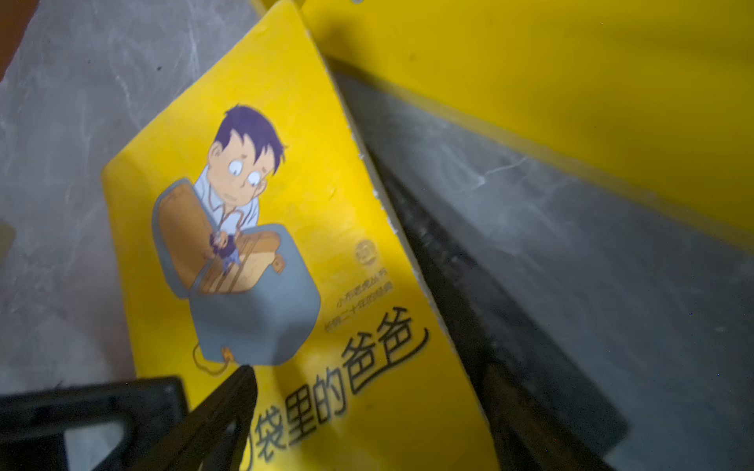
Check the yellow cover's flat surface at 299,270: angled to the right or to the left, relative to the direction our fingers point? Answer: To the left.
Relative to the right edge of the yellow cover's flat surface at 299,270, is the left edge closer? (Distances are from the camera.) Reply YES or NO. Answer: NO
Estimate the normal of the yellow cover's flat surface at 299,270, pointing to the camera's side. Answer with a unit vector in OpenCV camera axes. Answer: (-0.27, -0.10, -0.96)
